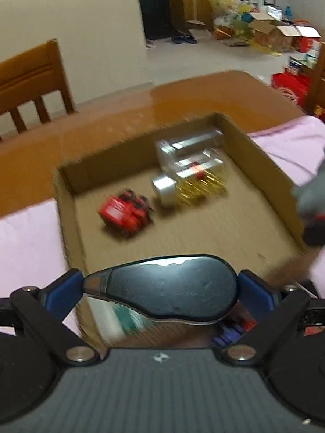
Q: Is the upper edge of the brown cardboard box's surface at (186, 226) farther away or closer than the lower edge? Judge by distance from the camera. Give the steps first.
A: Normal (right, down, forward): x=-0.11, y=-0.60, z=-0.79
Result: Farther away.
